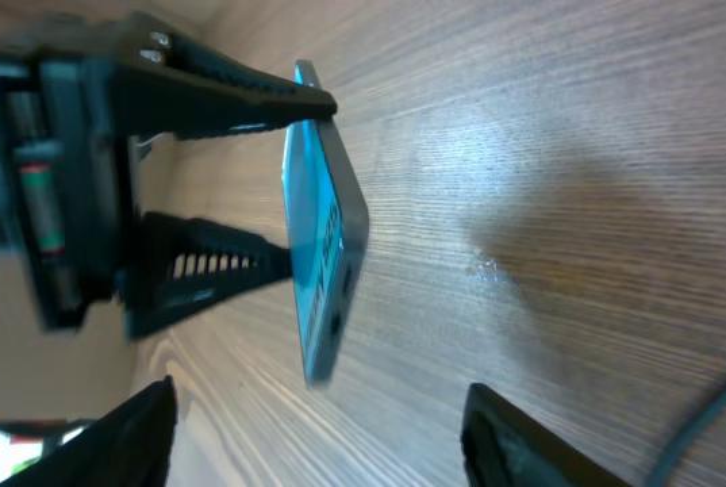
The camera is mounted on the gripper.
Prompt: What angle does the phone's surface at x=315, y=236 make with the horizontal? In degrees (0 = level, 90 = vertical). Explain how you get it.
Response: Normal (right, down, forward): (-0.95, -0.03, -0.30)
Up: (-0.76, -0.17, -0.63)
Result: 24°

